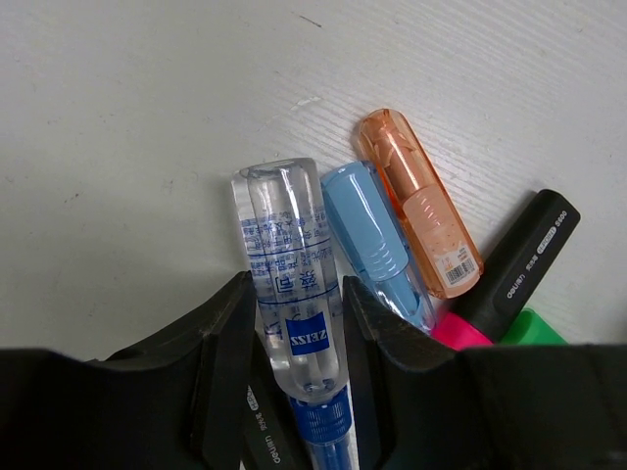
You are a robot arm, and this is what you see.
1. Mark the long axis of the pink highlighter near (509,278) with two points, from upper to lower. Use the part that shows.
(564,196) and (457,354)
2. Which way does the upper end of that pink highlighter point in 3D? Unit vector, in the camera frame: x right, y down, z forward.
[0.60, -0.80, 0.10]
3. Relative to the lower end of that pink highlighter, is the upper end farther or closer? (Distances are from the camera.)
farther
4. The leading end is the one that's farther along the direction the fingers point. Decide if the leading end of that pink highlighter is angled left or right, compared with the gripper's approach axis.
right
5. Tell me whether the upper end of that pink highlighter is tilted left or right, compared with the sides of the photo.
right
